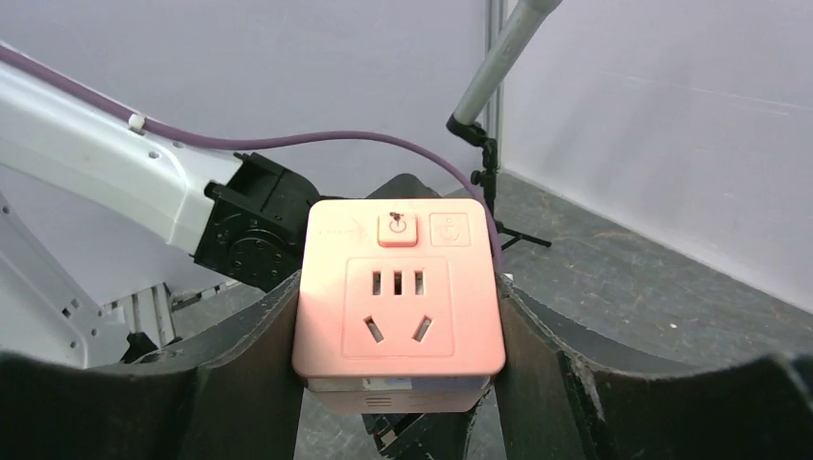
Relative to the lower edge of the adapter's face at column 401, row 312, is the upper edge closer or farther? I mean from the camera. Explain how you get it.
Normal (right, down, forward): (0.01, -0.41, -0.91)
Result: Farther

